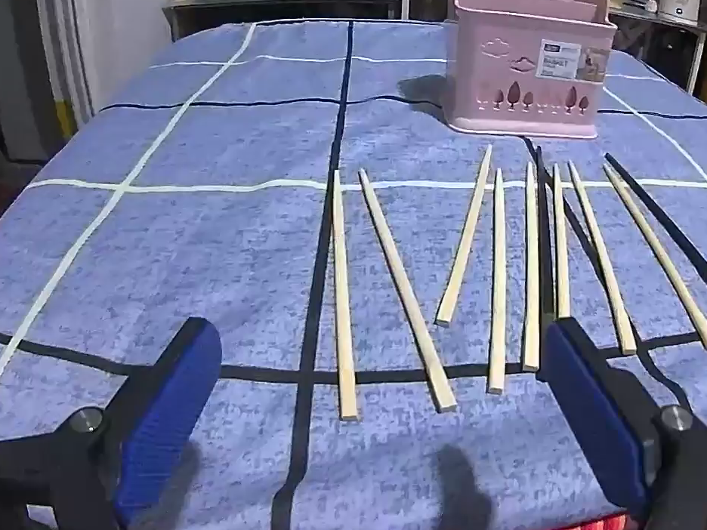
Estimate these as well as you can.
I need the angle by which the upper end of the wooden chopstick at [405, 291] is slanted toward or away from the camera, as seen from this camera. 47 degrees away from the camera
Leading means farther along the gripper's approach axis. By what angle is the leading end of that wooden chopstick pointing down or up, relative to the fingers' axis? 18 degrees up
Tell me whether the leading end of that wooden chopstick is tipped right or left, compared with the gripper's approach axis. left
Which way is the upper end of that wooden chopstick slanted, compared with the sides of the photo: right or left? left
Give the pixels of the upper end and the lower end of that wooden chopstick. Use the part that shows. [360, 170] and [449, 410]
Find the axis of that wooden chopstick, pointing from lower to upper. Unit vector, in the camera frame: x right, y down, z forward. [-0.17, -0.65, 0.74]
